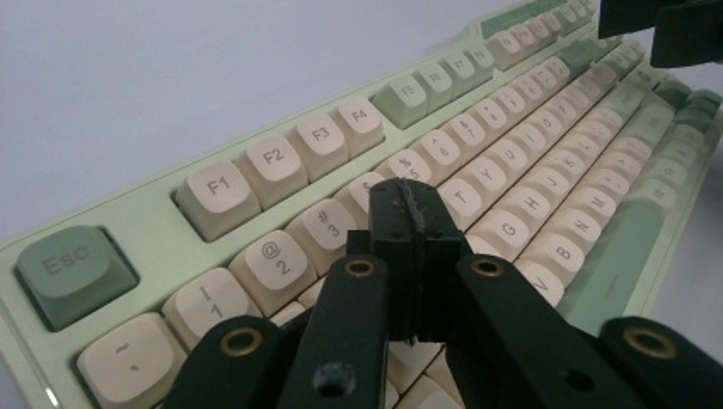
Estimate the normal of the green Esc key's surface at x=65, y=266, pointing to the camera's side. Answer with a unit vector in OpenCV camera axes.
(0.38, -0.43, -0.82)
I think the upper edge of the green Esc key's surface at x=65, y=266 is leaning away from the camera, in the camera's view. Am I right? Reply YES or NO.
YES
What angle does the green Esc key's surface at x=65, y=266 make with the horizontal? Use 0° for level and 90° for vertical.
6 degrees.
